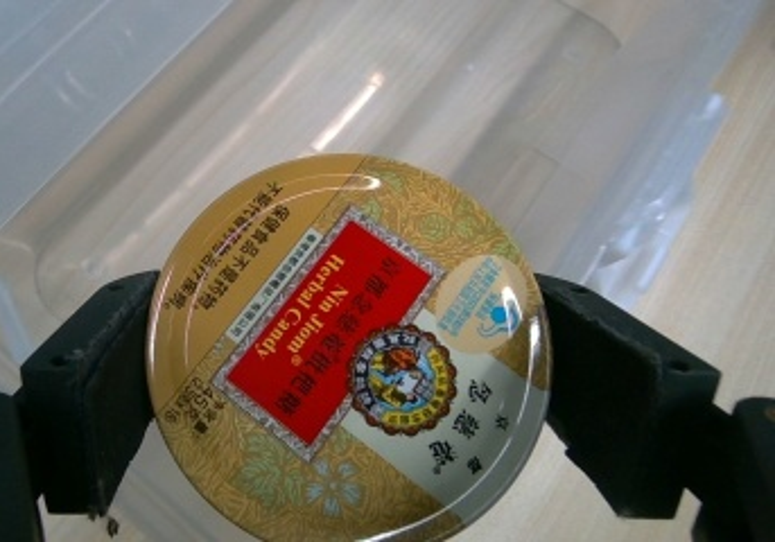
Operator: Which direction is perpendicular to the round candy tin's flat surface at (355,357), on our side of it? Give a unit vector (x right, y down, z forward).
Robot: x=0.18, y=-0.18, z=-0.97
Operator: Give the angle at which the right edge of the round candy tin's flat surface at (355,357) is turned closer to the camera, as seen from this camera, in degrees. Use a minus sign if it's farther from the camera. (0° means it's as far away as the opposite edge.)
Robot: -7
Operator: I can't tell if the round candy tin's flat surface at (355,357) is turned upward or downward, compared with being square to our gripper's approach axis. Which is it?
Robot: Up
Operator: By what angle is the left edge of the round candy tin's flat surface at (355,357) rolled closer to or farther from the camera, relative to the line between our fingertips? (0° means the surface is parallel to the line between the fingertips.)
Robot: 0 degrees
